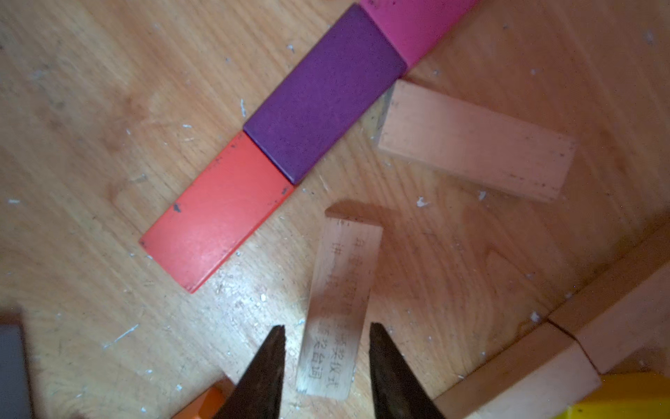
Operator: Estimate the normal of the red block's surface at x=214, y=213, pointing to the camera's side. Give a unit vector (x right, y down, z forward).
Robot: x=0.04, y=0.16, z=-0.99
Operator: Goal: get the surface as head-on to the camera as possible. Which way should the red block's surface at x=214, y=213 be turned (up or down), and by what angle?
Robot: turn it up by 11°
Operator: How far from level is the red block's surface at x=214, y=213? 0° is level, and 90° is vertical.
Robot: 1°
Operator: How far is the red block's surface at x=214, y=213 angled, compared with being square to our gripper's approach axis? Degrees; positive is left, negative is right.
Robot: -1
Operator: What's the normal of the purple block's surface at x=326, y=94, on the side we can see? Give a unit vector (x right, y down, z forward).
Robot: x=0.06, y=0.19, z=-0.98
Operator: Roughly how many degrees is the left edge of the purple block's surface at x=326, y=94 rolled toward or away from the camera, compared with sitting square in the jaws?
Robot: toward by 2°
